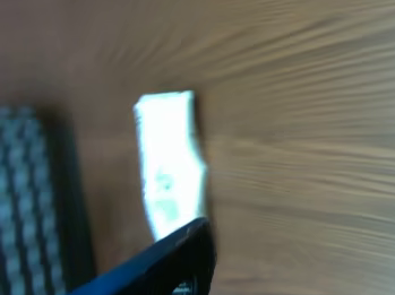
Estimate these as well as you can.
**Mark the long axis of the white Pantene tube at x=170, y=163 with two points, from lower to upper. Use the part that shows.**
x=180, y=234 and x=161, y=93

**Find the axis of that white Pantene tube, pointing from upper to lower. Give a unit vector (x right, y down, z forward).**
(0.14, 0.98, 0.17)

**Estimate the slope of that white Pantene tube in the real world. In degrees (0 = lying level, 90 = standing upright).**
1 degree

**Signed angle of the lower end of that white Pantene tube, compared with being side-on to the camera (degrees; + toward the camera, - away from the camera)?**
-11

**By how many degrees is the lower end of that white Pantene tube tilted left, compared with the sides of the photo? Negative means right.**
-8

